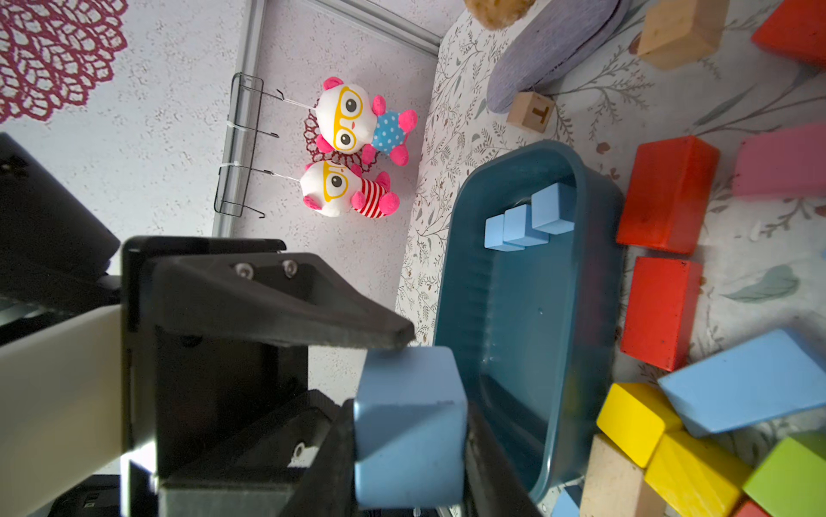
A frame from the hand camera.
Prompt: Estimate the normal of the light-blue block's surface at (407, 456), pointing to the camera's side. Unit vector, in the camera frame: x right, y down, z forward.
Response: x=0.11, y=0.05, z=-0.99

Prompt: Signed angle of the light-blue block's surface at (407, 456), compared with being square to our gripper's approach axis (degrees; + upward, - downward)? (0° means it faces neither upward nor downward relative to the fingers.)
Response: 24

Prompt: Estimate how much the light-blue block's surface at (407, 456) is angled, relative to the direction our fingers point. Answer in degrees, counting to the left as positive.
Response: -7

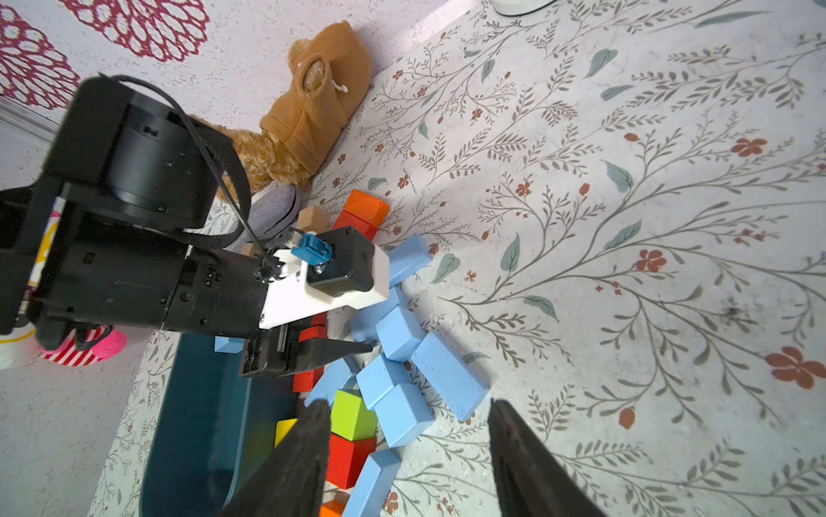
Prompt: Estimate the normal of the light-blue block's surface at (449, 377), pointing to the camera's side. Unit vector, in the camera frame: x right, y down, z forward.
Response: x=-0.50, y=-0.36, z=-0.79

